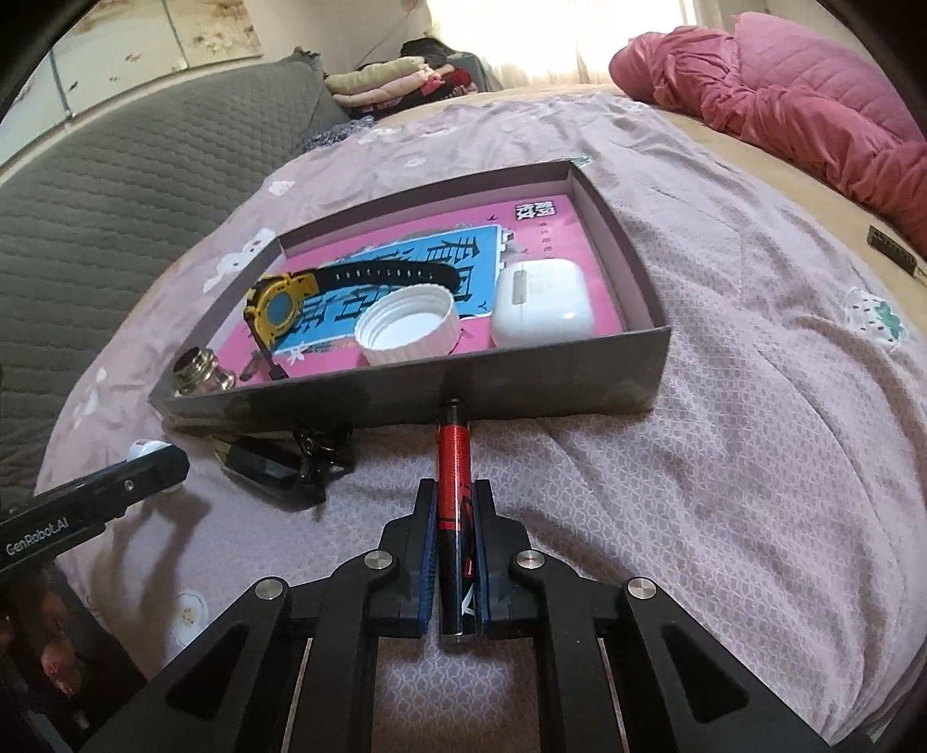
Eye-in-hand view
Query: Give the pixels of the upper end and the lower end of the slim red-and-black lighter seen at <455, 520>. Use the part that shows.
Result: <455, 399> and <456, 640>
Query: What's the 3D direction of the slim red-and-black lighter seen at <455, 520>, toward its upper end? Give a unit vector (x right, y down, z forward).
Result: x=-0.02, y=-0.74, z=0.67
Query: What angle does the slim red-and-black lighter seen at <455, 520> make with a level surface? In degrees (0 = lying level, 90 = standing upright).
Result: 1°
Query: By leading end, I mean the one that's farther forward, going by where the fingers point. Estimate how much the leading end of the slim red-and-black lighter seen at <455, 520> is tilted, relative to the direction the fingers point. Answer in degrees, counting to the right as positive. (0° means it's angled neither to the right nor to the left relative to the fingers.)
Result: -1
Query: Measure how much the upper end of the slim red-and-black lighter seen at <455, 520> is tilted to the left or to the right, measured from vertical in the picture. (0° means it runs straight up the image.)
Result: 0°
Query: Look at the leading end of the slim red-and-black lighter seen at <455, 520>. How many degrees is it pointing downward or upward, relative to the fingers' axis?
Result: up by 36°
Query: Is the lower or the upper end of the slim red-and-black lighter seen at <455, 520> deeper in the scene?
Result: upper
